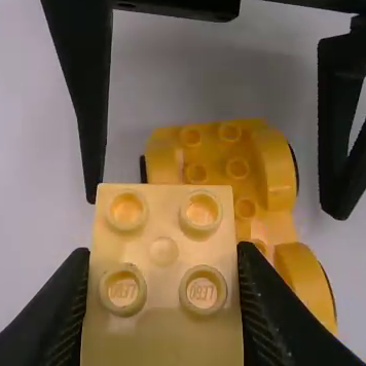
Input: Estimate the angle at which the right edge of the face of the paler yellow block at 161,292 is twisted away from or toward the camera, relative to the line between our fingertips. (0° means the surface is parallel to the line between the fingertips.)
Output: 0°
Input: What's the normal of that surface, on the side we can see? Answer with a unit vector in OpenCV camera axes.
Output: (0.04, -0.34, -0.94)
